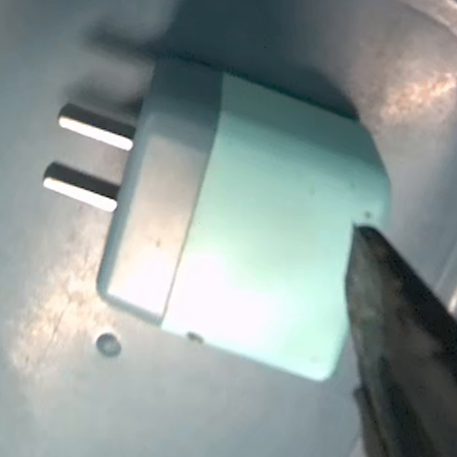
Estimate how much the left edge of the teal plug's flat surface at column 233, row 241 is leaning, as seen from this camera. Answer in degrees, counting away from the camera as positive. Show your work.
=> Normal (right, down, forward): x=-0.01, y=0.47, z=-0.88
Result: 0
